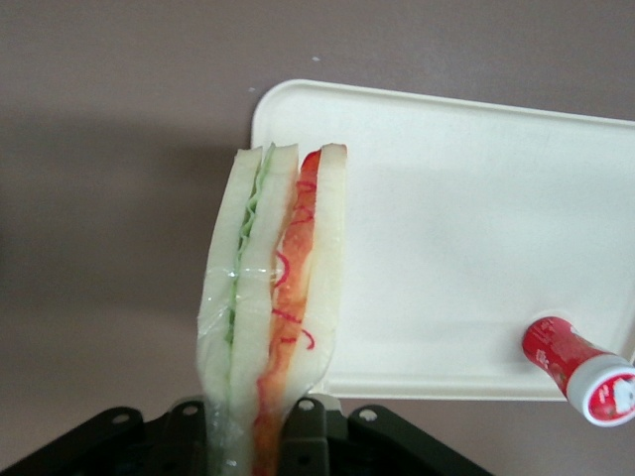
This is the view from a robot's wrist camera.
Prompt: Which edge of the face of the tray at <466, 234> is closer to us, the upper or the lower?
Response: the upper edge

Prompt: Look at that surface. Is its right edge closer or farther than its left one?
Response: farther

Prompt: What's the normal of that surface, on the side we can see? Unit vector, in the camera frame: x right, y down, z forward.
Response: (0.09, 0.30, -0.95)

